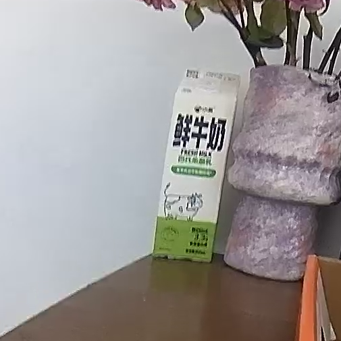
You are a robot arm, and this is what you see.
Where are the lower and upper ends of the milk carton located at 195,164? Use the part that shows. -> 180,258 and 214,71
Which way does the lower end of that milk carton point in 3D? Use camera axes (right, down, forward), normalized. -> [-0.14, 0.99, 0.04]
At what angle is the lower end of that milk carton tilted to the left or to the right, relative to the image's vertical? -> left by 10 degrees
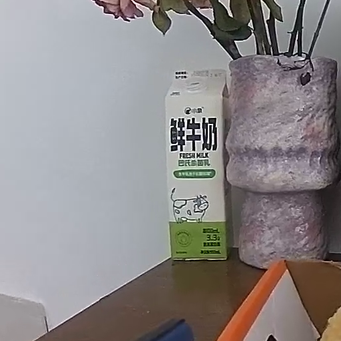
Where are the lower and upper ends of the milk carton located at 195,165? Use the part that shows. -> 202,260 and 193,69
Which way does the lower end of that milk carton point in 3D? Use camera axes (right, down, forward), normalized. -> [0.06, 1.00, 0.07]
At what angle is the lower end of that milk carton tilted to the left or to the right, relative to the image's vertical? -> right by 3 degrees
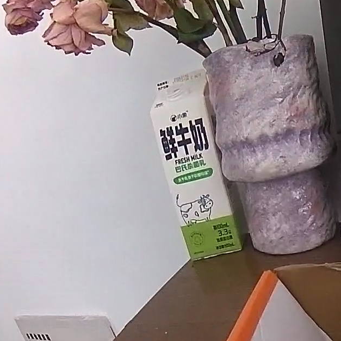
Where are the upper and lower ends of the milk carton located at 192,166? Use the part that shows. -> 175,75 and 216,258
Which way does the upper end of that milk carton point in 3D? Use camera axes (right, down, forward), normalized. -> [-0.26, -0.96, -0.09]
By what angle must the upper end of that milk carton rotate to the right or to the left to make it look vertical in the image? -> turn it right by 13 degrees
